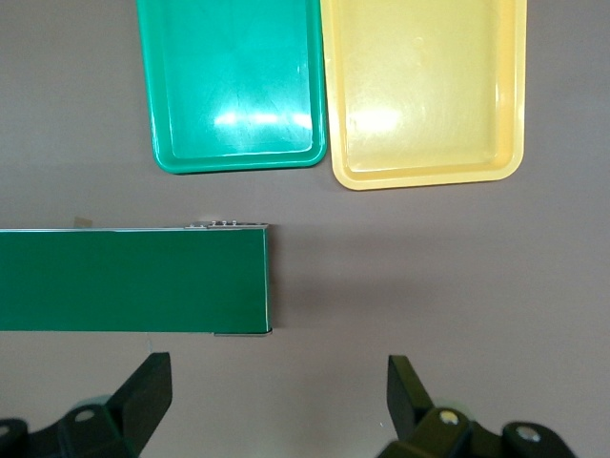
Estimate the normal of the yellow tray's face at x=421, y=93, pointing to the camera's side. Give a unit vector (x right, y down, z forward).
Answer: x=-0.06, y=0.17, z=-0.98
